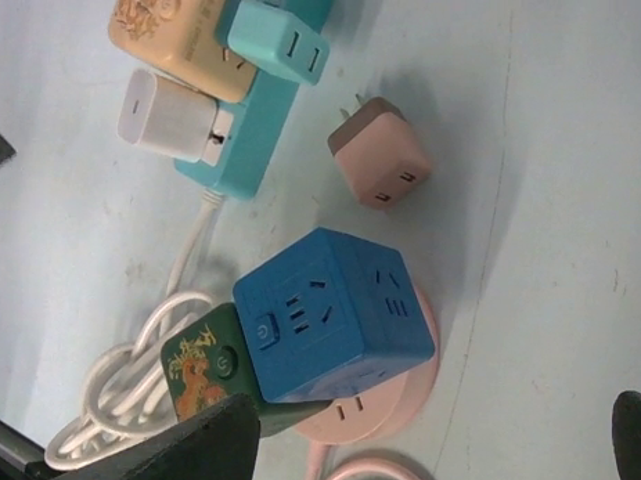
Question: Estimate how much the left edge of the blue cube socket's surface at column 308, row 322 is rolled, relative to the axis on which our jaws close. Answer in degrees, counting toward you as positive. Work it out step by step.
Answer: Normal (right, down, forward): [-0.62, -0.19, -0.76]
Line between the fingertips: [0.98, -0.03, -0.20]
Result: -27

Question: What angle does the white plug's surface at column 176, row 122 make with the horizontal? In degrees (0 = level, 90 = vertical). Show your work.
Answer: Normal (right, down, forward): [0.62, 0.39, -0.68]
Up: [-0.64, -0.17, -0.75]
Result: 87 deg.

